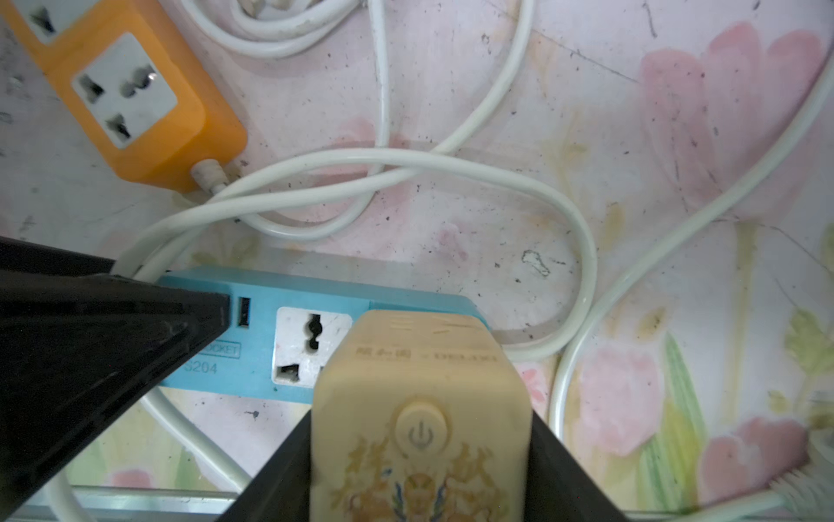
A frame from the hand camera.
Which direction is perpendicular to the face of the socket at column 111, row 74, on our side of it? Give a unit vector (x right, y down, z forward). x=0.01, y=0.09, z=-1.00
